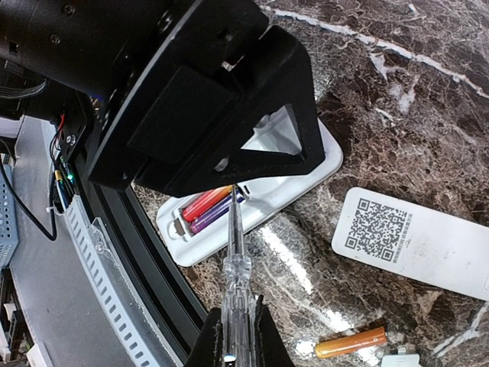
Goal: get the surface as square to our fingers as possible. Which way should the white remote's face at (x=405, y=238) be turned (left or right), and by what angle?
Turn it right by 31 deg.
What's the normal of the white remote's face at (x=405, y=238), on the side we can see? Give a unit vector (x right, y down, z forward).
(-0.45, -0.08, -0.89)
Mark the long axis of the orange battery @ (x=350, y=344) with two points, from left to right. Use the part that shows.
(x=315, y=352) and (x=385, y=334)
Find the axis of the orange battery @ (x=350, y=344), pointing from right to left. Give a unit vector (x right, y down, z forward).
(-0.84, 0.41, 0.37)
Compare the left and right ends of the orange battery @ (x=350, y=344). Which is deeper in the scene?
The left end.
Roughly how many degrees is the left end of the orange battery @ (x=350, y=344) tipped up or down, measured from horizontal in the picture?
Down by 15 deg.
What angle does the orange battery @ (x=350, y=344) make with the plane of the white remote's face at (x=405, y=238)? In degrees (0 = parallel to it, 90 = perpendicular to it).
1 deg.
